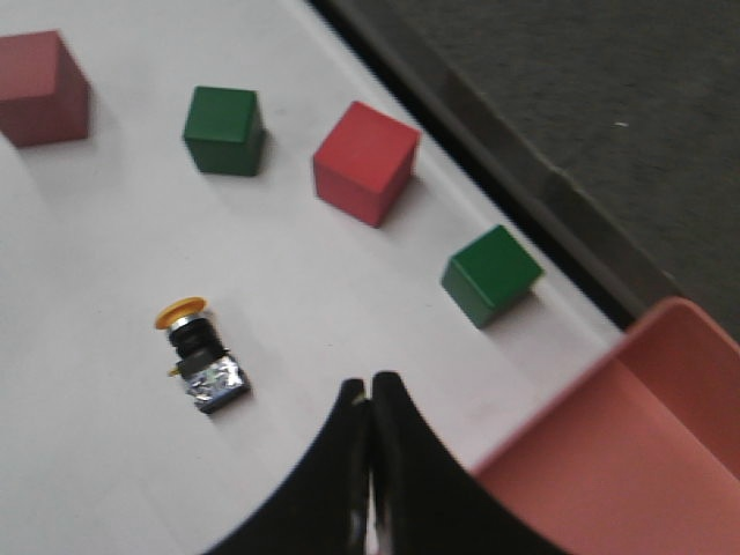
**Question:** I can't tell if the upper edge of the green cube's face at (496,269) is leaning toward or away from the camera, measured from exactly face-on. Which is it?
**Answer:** away from the camera

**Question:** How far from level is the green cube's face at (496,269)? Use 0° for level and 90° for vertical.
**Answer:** 2°

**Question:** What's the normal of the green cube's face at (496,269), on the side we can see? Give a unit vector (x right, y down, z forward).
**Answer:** (0.00, -0.34, -0.94)

